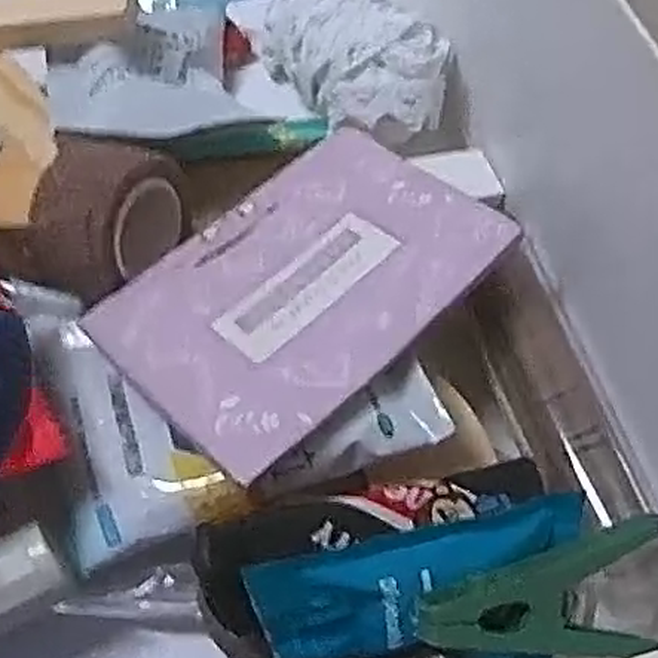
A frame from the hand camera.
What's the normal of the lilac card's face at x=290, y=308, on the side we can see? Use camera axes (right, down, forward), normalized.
(-0.14, -0.59, -0.80)

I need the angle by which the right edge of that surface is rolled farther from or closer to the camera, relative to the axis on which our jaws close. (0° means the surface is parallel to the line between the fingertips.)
Closer by 4 deg

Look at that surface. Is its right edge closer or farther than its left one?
Closer

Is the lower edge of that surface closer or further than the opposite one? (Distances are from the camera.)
Closer

